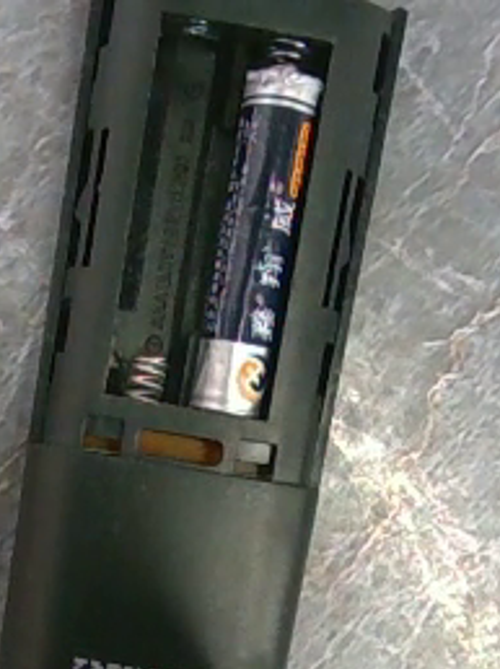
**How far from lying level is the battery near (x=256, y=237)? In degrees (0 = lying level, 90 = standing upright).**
2 degrees

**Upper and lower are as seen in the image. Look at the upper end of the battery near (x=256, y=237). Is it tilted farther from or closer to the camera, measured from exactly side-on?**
Farther from the camera

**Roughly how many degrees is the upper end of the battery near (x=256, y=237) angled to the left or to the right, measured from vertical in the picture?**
11 degrees to the right

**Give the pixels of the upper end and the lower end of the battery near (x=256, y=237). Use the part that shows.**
(x=293, y=39) and (x=223, y=412)

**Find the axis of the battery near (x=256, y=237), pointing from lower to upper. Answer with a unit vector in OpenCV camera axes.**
(0.18, -0.97, 0.14)

